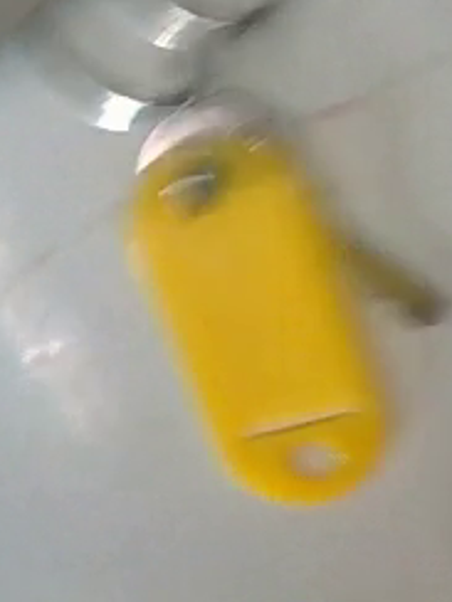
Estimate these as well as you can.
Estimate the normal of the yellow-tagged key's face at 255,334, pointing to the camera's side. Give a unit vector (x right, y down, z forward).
x=-0.16, y=0.35, z=-0.92
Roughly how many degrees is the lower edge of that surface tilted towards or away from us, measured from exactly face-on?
22° away from us
